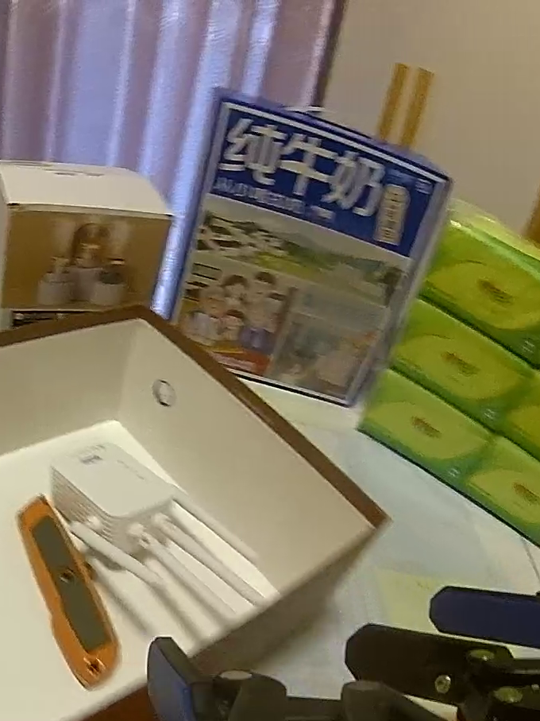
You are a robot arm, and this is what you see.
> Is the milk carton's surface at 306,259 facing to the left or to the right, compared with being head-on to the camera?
Right
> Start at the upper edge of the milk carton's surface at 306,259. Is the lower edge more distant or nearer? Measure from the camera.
More distant
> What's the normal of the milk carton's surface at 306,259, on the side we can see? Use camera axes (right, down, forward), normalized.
[0.09, 0.52, -0.85]
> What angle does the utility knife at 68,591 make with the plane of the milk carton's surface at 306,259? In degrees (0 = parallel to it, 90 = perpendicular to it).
61°
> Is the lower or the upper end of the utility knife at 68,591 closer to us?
Lower
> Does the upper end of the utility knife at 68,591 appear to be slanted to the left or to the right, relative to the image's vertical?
Left
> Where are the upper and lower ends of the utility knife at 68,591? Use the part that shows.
31,500 and 104,682
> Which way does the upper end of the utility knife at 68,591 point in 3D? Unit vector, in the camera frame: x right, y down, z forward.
[-0.54, -0.57, 0.62]
